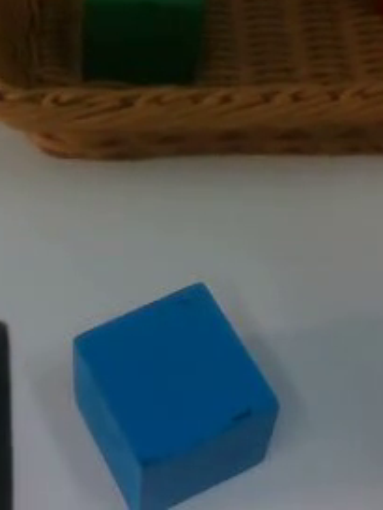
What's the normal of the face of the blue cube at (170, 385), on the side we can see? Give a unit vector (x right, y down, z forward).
(0.07, -0.51, -0.86)
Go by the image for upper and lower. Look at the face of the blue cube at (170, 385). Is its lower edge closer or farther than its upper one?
closer
